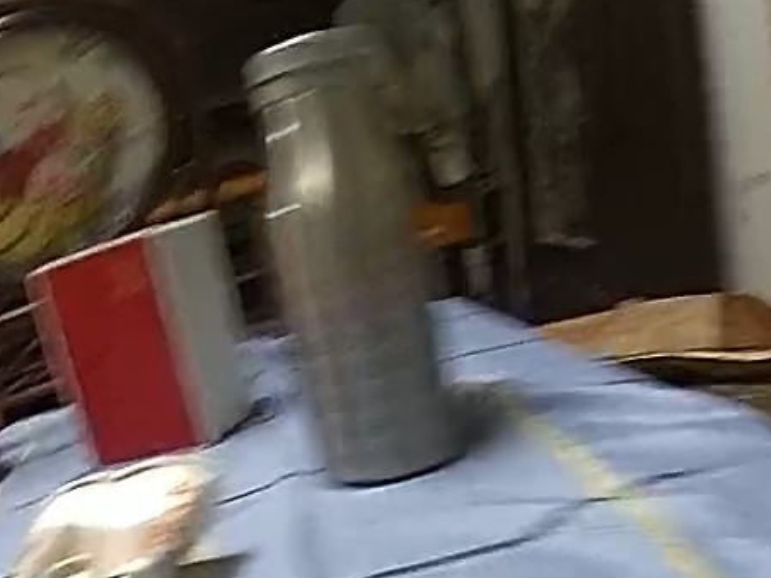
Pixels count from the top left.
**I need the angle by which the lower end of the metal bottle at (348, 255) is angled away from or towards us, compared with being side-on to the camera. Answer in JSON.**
{"direction": "towards", "degrees": 5}

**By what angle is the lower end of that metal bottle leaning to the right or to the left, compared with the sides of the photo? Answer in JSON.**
{"direction": "right", "degrees": 10}

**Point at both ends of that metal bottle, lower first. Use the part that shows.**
(390, 480) and (310, 33)

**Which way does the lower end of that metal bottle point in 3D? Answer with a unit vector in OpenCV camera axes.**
(0.19, 0.98, -0.04)

